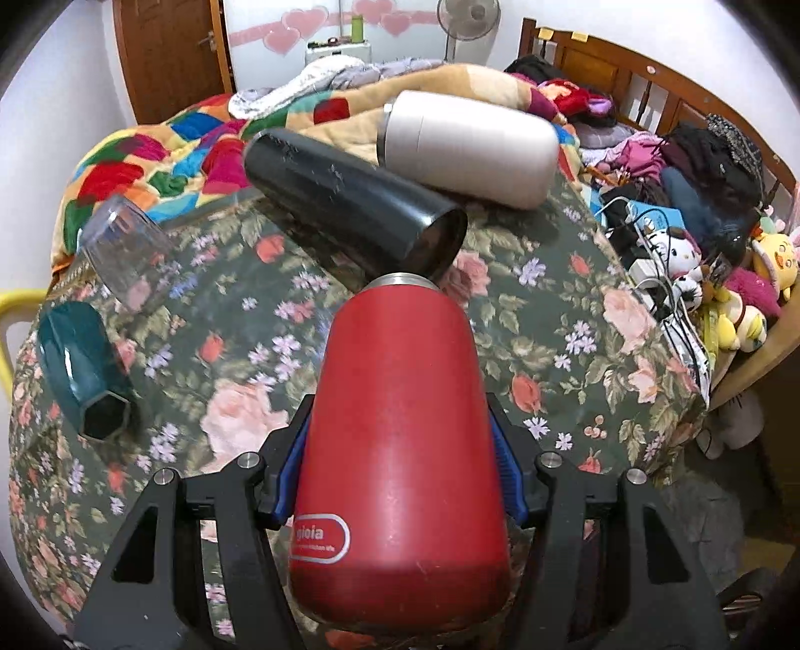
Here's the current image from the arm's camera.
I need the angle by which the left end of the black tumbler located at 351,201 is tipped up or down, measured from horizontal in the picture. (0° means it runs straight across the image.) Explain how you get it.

Ends: left 246,149; right 452,261
Result: 28° up

